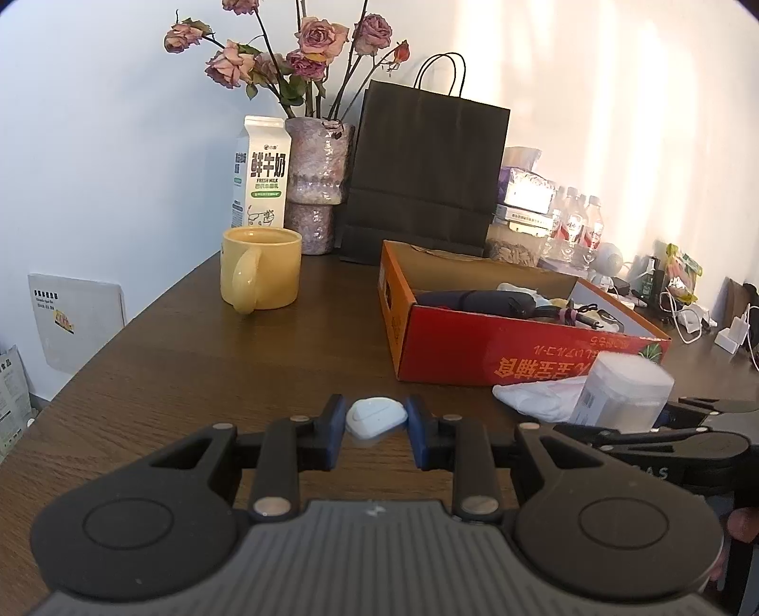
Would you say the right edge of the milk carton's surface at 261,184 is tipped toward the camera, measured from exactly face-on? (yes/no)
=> no
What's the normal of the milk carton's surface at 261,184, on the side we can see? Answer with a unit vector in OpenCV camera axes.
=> (0.63, 0.37, -0.68)
